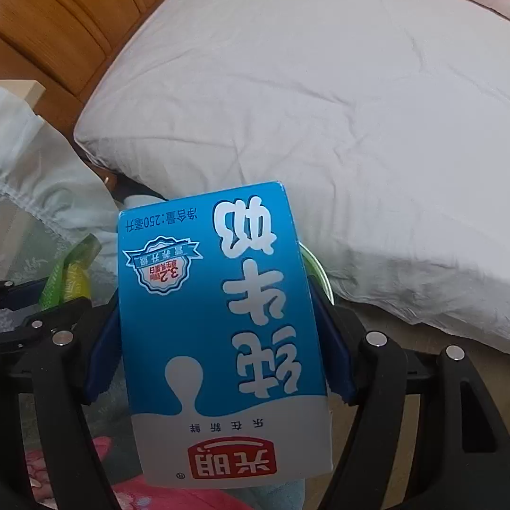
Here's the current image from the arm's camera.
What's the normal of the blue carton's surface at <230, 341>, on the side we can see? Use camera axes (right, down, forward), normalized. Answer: (-0.02, -0.27, -0.96)
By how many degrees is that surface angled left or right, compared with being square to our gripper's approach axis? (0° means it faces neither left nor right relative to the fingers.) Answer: 10 degrees left
